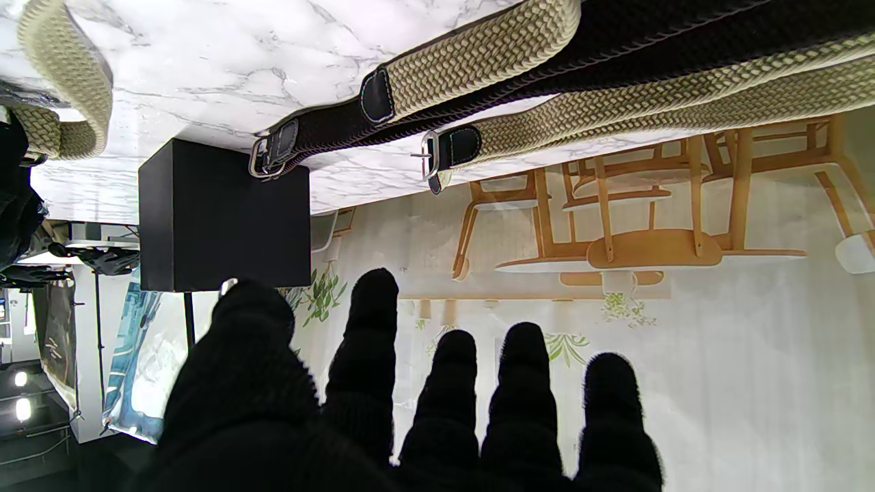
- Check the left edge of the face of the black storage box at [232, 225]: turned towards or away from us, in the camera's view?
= Towards us
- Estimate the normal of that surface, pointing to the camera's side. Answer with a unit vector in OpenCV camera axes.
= [0.77, -0.02, -0.64]
